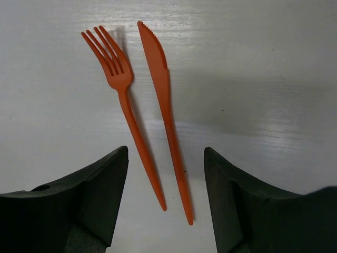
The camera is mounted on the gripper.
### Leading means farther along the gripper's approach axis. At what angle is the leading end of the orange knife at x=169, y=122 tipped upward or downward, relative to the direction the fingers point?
61° upward.

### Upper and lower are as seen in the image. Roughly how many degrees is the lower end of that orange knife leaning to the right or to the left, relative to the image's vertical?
12° to the right.

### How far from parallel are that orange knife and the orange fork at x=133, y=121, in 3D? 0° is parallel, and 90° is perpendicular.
4°.

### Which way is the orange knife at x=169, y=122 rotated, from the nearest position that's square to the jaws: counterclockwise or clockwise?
Counterclockwise.

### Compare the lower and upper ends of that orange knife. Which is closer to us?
The upper end.

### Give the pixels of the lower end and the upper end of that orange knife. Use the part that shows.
x=191, y=225 and x=147, y=19

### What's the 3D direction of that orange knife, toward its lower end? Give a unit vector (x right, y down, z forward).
x=0.20, y=0.91, z=0.36

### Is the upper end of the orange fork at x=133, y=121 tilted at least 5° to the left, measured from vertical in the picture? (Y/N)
Y

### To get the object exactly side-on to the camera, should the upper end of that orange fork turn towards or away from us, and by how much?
Turn it 19° away from us.

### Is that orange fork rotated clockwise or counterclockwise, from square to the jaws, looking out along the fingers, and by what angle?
17° counterclockwise.

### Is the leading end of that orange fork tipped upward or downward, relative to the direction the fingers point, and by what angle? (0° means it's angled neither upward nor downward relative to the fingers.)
61° upward.

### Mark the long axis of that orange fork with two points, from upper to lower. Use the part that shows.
x=100, y=25 and x=164, y=210

